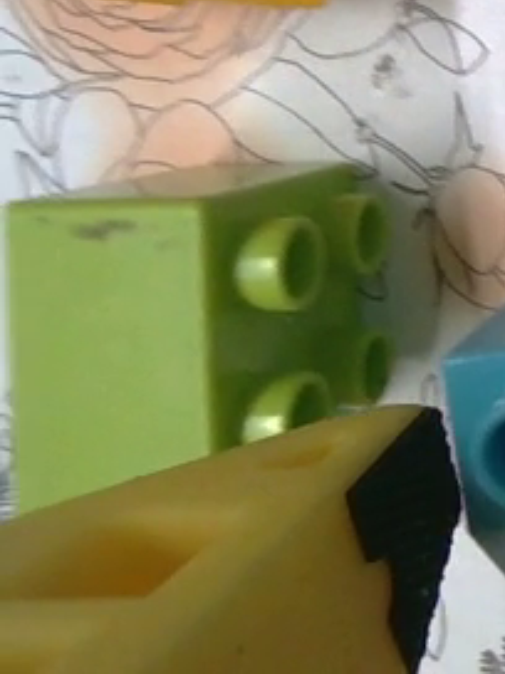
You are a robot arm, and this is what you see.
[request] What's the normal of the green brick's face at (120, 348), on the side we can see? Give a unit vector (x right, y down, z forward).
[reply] x=-0.50, y=0.25, z=-0.83
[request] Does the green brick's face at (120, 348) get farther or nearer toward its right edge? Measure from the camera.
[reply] nearer
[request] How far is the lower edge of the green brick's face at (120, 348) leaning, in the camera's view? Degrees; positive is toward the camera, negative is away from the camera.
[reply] -18
